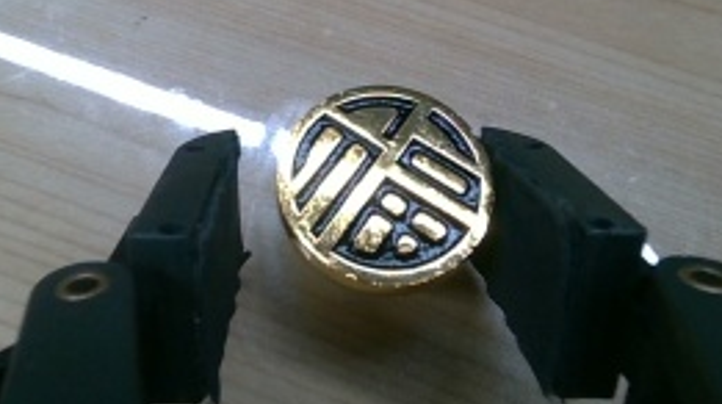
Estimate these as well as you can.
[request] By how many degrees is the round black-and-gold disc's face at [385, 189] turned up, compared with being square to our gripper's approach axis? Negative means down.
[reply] 42
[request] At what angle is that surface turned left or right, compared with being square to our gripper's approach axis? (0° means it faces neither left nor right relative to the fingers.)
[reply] 3° left.
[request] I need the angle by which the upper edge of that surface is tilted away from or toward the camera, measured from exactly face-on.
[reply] 19° away.
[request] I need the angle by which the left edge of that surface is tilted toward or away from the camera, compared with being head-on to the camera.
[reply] 6° toward.
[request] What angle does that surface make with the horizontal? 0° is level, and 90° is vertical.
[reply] 3°.
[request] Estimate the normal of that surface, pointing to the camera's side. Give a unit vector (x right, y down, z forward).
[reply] (0.06, -0.30, -0.95)
